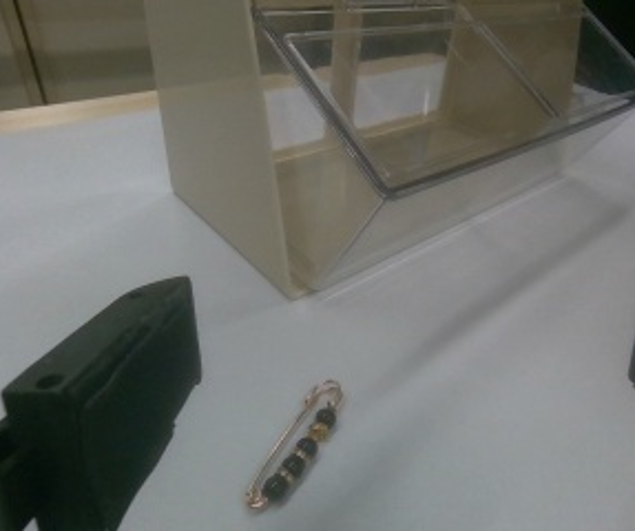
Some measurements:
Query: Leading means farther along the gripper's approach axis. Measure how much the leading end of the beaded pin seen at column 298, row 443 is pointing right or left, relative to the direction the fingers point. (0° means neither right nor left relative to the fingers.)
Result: 24° right.
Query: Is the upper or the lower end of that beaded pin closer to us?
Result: Lower.
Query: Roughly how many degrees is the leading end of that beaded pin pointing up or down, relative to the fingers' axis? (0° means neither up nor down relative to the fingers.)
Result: 16° up.
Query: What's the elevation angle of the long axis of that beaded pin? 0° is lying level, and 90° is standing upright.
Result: 2°.
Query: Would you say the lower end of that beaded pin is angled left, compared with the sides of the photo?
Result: Yes.
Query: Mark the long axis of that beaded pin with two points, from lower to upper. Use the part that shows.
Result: column 255, row 510 and column 337, row 383
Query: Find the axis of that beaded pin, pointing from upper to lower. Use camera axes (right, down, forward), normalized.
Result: (-0.47, 0.51, -0.72)
